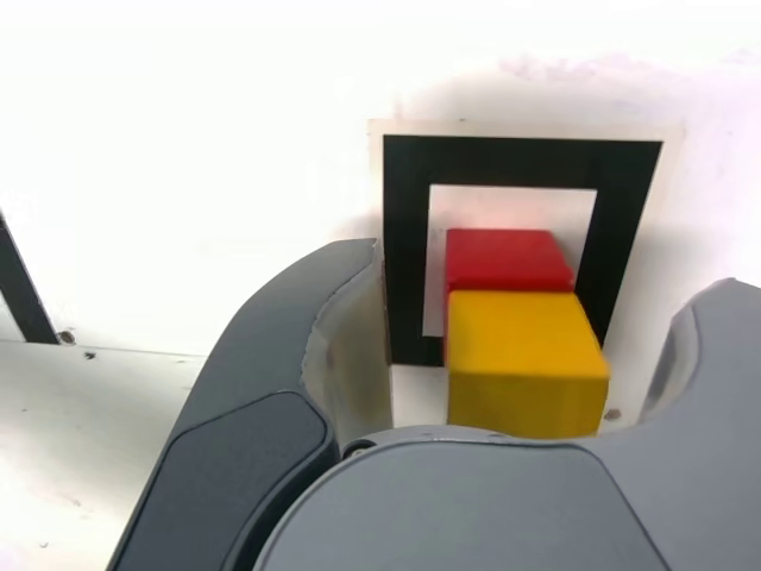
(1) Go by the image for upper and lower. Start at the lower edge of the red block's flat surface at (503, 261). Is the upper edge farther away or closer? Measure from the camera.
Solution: Farther away.
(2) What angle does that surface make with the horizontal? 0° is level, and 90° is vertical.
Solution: 90 degrees.
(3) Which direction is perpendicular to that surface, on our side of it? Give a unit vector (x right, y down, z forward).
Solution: [-0.05, -0.86, -0.50]
